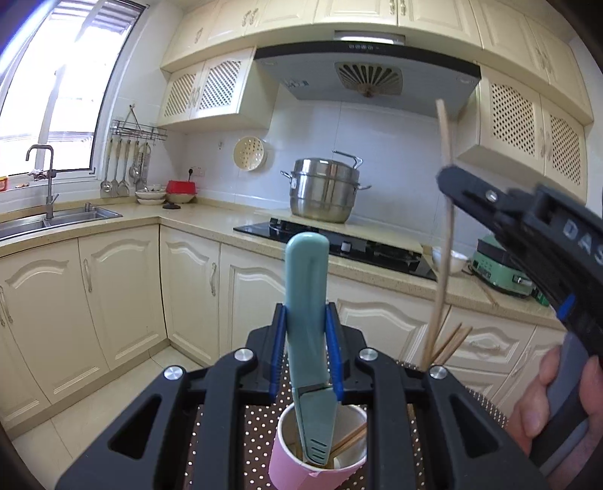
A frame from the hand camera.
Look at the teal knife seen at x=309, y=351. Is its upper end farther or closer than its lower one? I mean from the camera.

Closer.

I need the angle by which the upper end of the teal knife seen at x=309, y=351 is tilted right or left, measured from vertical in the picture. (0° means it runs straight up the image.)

Left by 5 degrees.

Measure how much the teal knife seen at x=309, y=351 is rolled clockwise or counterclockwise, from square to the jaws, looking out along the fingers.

Counterclockwise by 5 degrees.

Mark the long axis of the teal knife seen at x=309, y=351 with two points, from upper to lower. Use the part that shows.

x=299, y=232 and x=320, y=466

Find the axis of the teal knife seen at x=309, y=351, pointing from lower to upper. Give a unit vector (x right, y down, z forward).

x=-0.08, y=-0.99, z=-0.09

